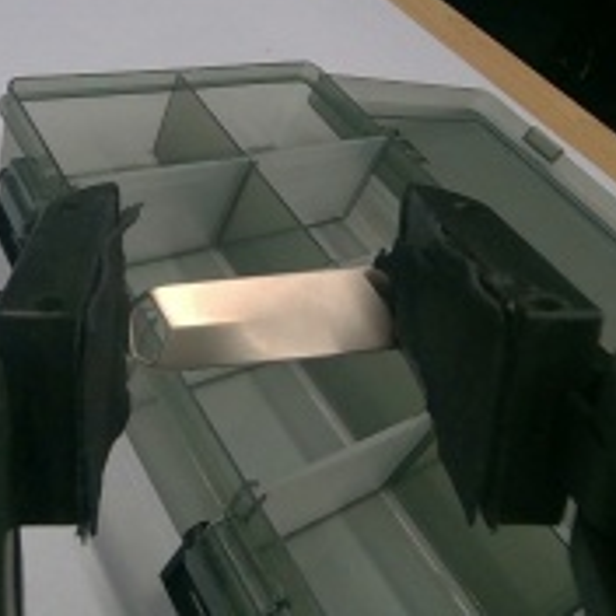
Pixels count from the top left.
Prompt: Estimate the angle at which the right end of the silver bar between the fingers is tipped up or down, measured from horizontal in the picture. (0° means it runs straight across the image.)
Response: 3° up

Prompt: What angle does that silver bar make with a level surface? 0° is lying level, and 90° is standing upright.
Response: 9°

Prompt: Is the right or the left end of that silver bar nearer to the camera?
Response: Left

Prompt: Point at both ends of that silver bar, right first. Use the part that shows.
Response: (x=390, y=314) and (x=129, y=330)

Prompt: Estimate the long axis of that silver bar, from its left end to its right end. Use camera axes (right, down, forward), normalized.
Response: [0.94, -0.06, 0.33]

